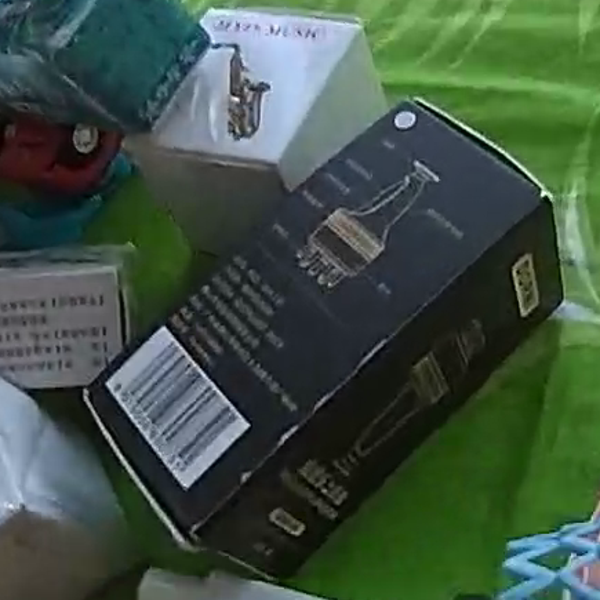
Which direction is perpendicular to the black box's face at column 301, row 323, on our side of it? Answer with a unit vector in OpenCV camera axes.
(-0.32, -0.47, -0.83)
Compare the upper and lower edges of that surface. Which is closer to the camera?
Lower
